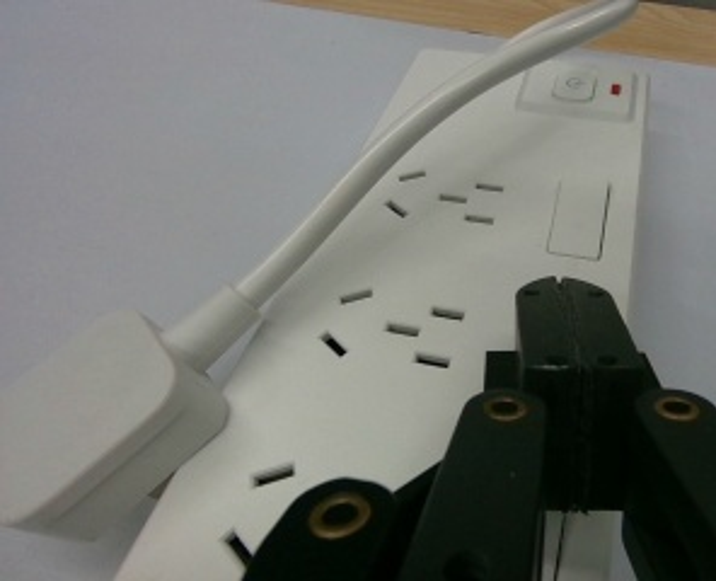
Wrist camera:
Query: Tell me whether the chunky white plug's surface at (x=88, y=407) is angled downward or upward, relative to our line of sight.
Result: Up
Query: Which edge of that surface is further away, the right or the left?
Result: Left
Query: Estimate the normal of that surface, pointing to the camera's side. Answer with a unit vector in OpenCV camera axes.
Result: (-0.41, -0.59, -0.70)
